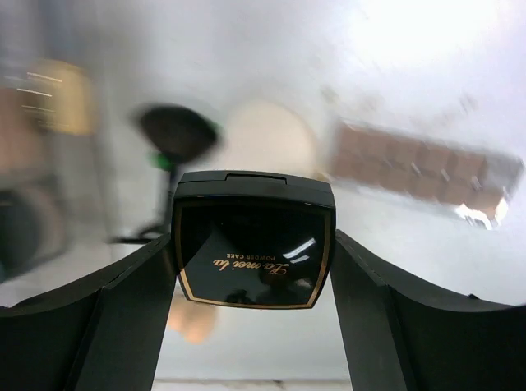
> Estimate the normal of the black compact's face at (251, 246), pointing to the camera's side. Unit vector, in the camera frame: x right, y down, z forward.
(-0.07, 0.39, -0.92)
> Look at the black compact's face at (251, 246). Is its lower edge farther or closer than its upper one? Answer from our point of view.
farther
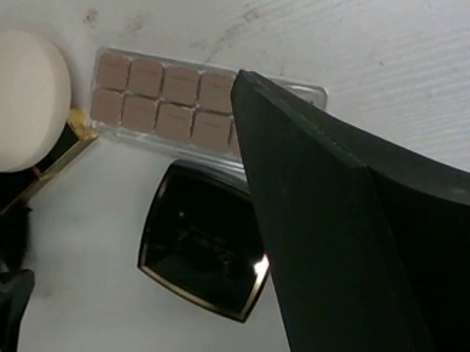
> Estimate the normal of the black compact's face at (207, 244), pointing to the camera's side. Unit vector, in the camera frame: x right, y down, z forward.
(-0.21, 0.15, -0.97)
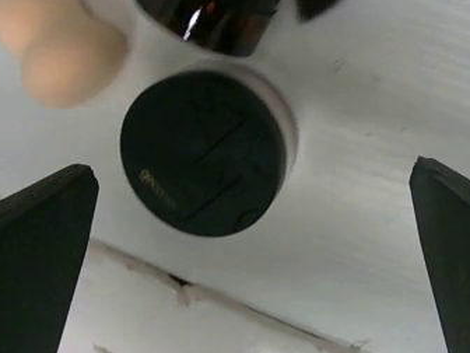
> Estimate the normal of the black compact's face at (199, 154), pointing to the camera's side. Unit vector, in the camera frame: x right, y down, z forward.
(-0.33, 0.37, -0.87)
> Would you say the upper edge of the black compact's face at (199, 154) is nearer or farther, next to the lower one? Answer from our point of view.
nearer
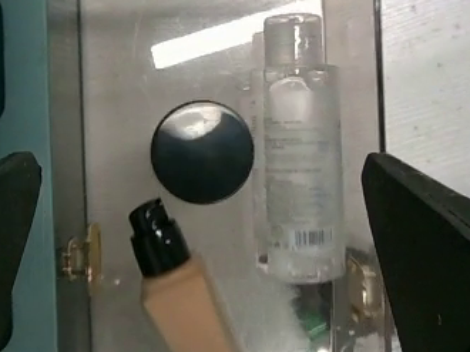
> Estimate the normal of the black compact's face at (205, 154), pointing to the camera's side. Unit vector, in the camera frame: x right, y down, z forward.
(0.07, 0.11, -0.99)
